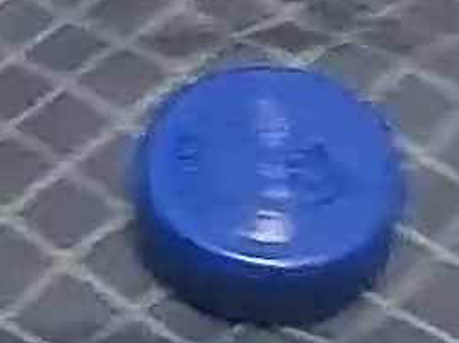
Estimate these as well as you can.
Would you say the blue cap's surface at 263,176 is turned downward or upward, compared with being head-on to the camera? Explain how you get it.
Normal (right, down, forward): x=0.05, y=-0.59, z=-0.81
Result: Upward
